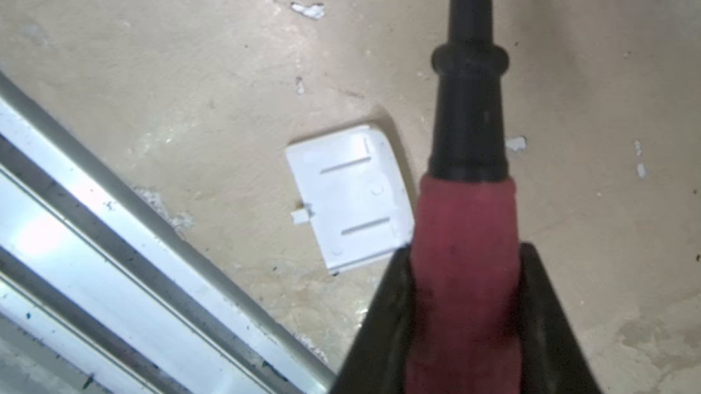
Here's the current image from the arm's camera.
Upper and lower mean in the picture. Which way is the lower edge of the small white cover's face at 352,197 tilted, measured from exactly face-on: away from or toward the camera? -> Away from the camera
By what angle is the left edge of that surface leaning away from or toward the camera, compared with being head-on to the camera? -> 9° away from the camera
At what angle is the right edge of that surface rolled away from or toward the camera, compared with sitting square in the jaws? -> 4° away from the camera
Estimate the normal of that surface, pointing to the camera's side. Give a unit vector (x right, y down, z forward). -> x=-0.14, y=0.57, z=-0.81
